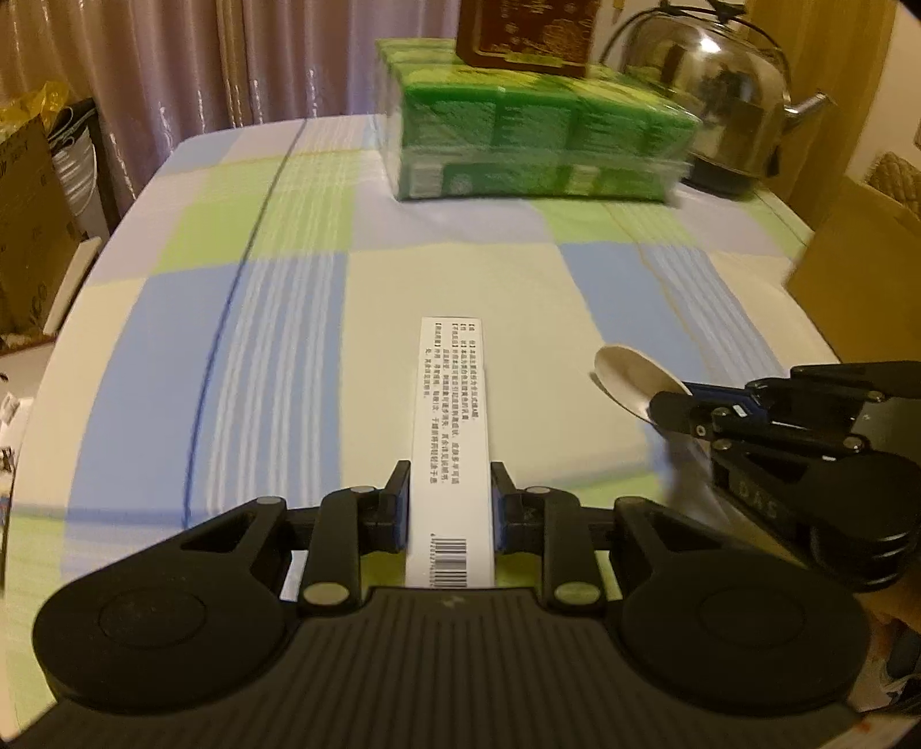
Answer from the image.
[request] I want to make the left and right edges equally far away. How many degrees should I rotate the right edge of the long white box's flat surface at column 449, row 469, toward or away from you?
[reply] turn it 1 deg toward me
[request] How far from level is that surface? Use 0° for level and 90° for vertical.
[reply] 4 deg
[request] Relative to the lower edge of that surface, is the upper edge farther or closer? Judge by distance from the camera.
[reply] farther
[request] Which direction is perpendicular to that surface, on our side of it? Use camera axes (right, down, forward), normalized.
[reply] (0.04, -0.61, -0.79)
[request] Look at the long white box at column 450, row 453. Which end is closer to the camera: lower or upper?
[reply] lower
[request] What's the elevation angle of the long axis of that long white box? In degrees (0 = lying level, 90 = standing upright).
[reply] 1 deg
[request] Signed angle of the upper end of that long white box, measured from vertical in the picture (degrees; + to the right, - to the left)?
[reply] 0
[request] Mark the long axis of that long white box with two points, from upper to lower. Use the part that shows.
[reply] column 451, row 317 and column 450, row 588
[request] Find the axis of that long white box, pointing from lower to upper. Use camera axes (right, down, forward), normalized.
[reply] (-0.01, -0.79, 0.61)
